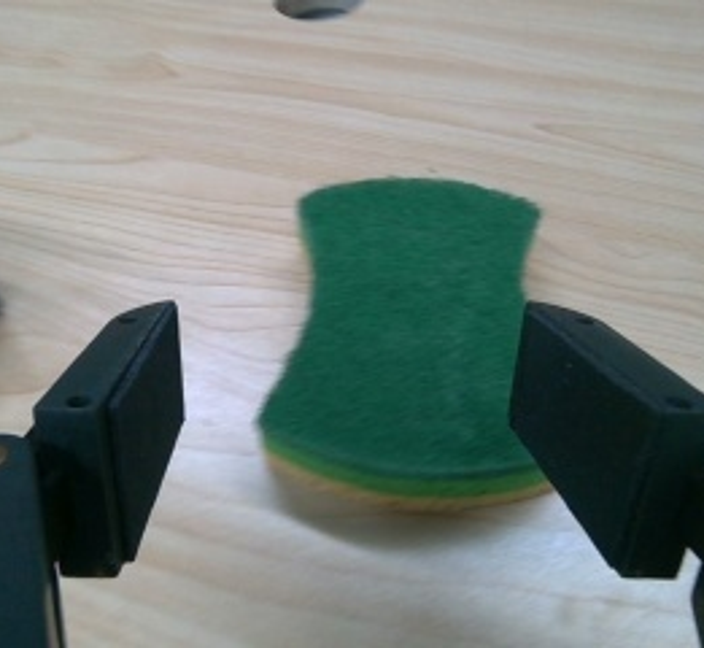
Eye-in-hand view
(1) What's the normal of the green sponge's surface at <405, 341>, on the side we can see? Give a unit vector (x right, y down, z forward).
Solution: (-0.02, -0.58, -0.81)
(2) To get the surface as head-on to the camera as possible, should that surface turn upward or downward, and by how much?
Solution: turn it down by 34 degrees
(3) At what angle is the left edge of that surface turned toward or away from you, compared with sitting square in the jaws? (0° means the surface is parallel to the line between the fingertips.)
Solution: away by 6 degrees
